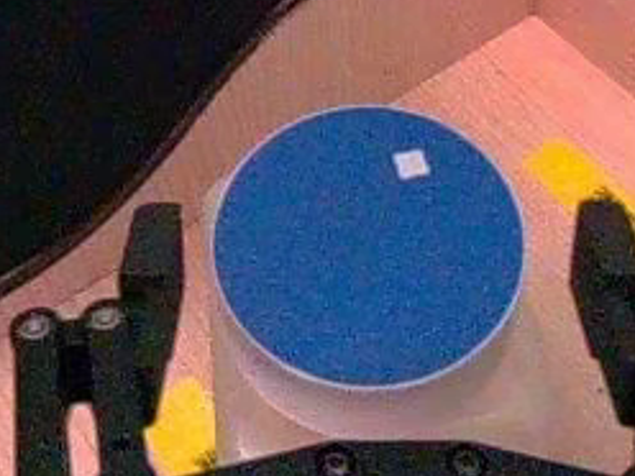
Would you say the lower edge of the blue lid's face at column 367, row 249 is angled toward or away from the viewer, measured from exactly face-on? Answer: toward
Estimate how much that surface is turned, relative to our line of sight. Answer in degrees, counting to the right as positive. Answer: -5
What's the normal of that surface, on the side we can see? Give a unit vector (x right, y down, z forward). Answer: (-0.12, -0.49, -0.87)
